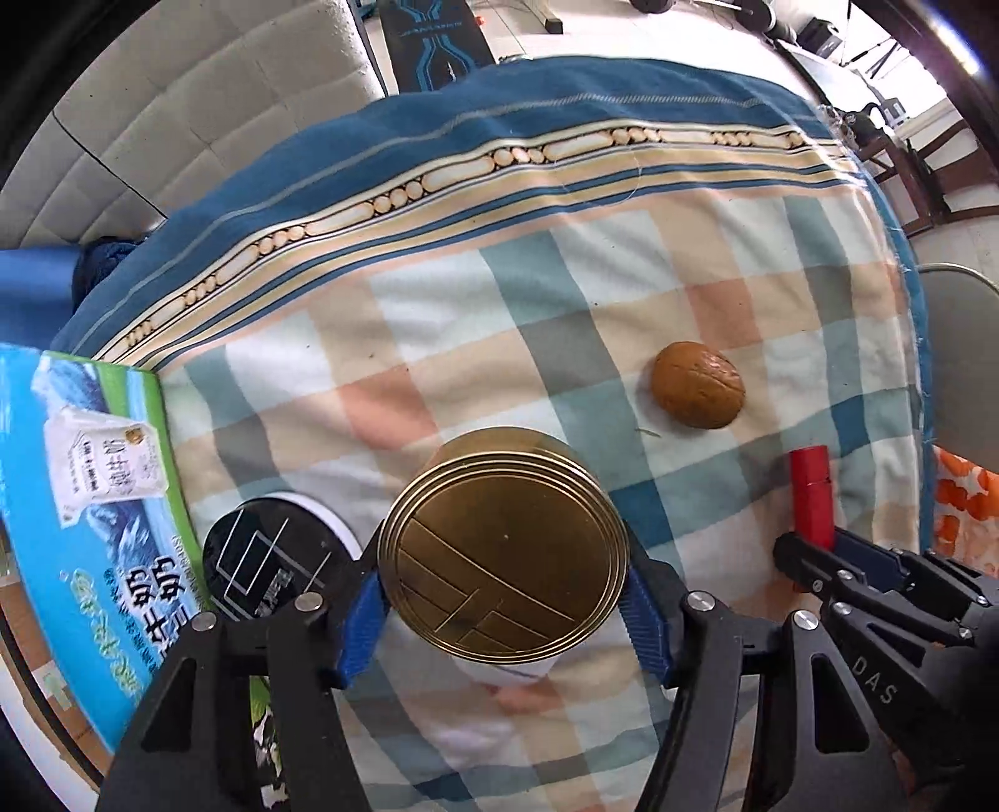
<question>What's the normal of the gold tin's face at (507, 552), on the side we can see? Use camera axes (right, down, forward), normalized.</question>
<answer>[-0.01, 0.00, -1.00]</answer>
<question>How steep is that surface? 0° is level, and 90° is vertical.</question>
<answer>2 degrees.</answer>
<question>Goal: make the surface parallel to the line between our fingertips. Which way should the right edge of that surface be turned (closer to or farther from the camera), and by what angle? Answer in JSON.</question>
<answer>{"turn": "farther", "degrees": 1}</answer>
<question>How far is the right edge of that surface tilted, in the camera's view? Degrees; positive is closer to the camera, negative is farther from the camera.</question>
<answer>-1</answer>
